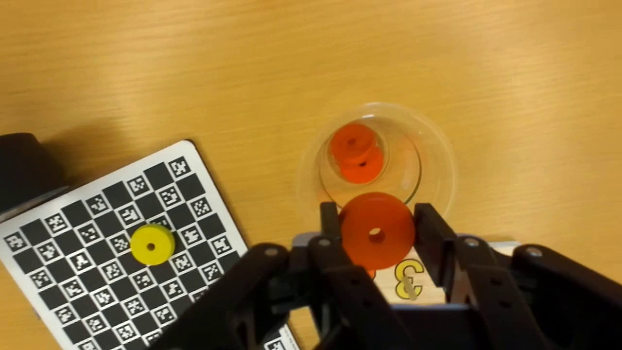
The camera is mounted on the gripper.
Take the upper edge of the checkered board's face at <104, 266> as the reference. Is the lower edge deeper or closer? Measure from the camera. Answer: deeper
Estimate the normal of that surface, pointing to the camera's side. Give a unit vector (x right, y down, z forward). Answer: x=0.06, y=0.19, z=-0.98
